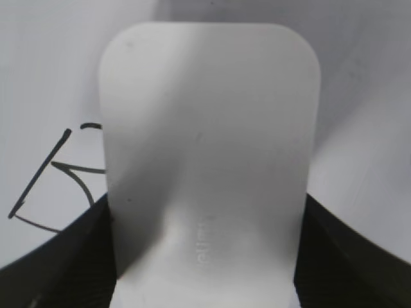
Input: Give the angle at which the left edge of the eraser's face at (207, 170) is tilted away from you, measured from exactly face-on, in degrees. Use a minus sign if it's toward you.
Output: 2
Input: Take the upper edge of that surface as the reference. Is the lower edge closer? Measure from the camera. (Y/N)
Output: N
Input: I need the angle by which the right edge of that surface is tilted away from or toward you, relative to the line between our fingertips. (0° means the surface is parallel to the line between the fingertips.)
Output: Toward me by 3°
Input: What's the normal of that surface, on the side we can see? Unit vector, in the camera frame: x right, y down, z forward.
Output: x=-0.03, y=0.31, z=-0.95
